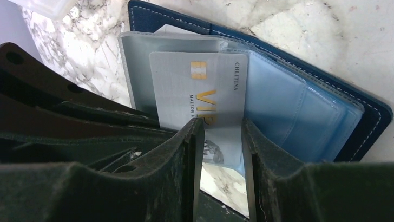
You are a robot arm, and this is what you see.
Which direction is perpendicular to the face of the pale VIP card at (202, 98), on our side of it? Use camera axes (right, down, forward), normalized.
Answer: [-0.19, 0.56, -0.80]
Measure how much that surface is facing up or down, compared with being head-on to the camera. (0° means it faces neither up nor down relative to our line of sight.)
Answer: 32° down
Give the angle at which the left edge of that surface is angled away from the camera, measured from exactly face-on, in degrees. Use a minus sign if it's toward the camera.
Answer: 12
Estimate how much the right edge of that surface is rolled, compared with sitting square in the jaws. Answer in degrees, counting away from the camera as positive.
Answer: -4
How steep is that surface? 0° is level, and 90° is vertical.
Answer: 36°
